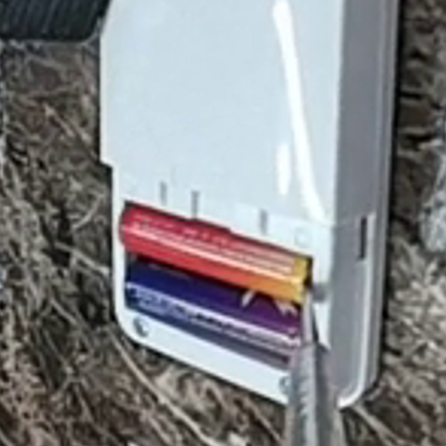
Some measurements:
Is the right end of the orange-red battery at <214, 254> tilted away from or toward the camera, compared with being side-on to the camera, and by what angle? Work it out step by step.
Ends: right <309, 283>; left <119, 224>
Axis, left to right (right, down, forward): x=0.73, y=0.20, z=-0.65
Result: 41 degrees toward
